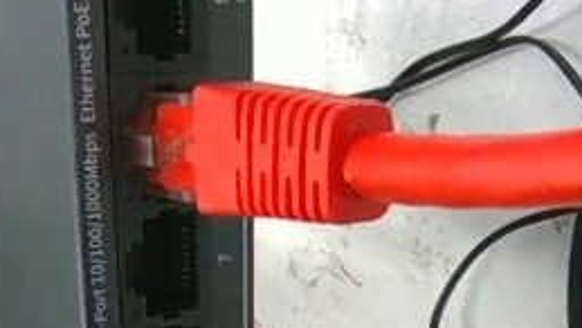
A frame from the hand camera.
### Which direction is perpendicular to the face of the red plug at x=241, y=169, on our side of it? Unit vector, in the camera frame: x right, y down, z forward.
(-0.72, 0.09, -0.69)

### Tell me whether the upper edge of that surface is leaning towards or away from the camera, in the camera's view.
Towards.

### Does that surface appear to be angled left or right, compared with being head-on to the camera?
Left.

